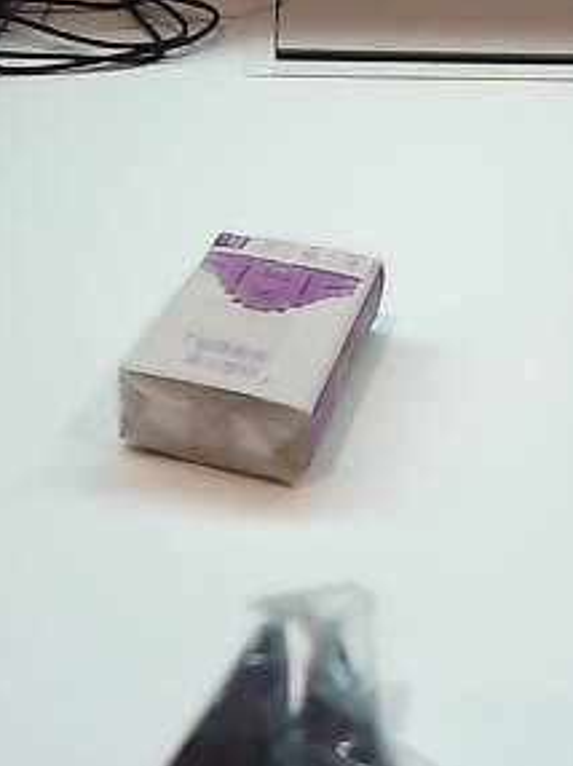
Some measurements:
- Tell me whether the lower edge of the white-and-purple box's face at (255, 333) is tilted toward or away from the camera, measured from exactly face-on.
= toward
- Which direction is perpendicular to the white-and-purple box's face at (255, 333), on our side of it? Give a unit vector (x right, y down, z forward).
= x=-0.06, y=-0.72, z=-0.69
